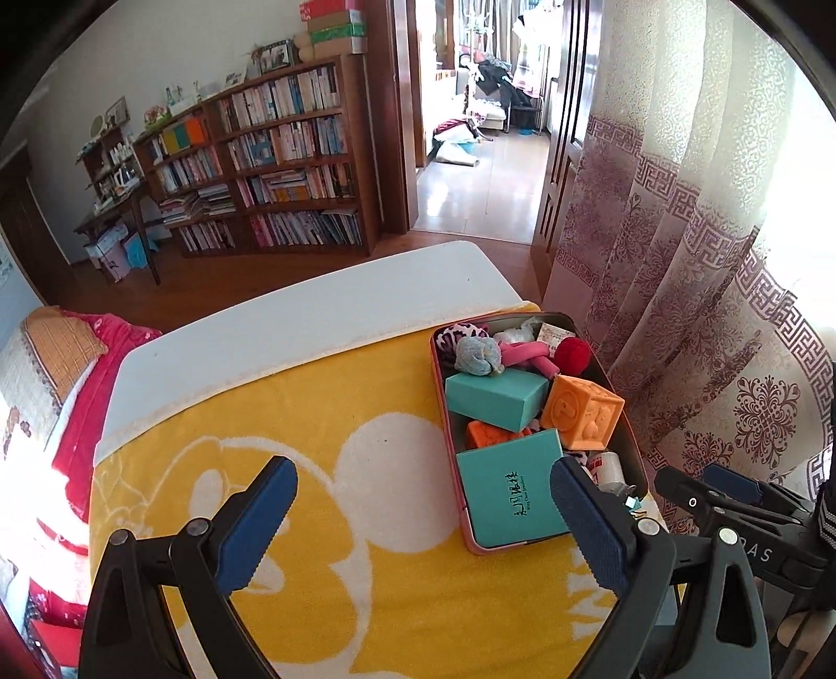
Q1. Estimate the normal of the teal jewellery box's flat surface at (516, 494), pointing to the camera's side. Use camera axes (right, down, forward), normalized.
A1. x=-0.39, y=-0.25, z=-0.89

